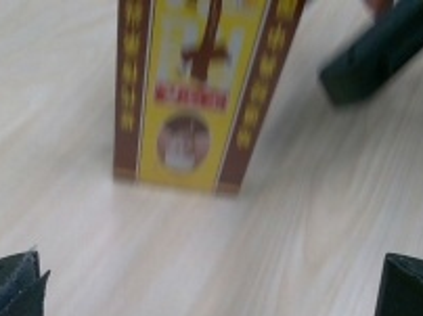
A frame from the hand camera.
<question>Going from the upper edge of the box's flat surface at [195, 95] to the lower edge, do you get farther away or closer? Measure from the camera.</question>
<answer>farther away</answer>
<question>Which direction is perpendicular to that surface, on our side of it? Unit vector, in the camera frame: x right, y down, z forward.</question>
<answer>[0.00, 0.61, -0.79]</answer>
